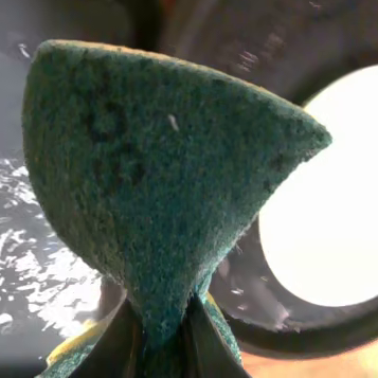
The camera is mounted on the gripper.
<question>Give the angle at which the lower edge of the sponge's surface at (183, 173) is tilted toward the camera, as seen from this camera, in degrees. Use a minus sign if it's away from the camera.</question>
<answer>-3</answer>
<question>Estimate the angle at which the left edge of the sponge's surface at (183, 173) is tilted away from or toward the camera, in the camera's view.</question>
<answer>toward by 10°</answer>
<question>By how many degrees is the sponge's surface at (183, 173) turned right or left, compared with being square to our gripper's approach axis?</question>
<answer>right by 7°</answer>
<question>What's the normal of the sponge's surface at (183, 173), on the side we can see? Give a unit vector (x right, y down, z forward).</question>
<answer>[0.19, 0.10, -0.98]</answer>
